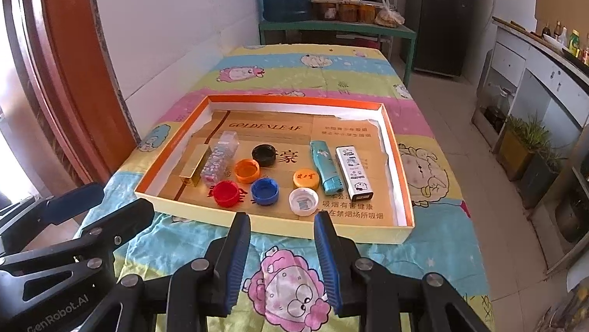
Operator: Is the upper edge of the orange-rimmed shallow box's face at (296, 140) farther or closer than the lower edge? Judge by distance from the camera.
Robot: farther
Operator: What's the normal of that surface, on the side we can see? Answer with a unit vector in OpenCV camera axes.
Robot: (-0.02, -0.71, -0.70)
